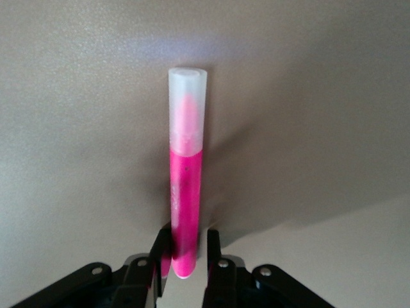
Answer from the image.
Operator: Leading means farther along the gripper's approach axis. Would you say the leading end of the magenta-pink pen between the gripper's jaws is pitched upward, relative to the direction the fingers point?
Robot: no
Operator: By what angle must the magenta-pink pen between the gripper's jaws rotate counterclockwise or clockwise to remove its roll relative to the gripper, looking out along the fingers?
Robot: turn it 4° CCW
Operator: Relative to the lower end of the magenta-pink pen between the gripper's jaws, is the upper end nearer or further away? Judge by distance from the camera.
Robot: nearer
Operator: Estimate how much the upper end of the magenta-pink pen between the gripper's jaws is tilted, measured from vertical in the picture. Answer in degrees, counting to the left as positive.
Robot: -1
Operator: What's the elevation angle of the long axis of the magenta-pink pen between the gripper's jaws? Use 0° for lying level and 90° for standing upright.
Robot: 3°
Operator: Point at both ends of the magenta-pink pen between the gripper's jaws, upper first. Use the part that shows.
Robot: (187, 68) and (183, 278)
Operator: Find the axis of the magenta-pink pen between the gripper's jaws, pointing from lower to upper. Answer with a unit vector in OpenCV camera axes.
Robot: [0.05, -0.88, -0.46]
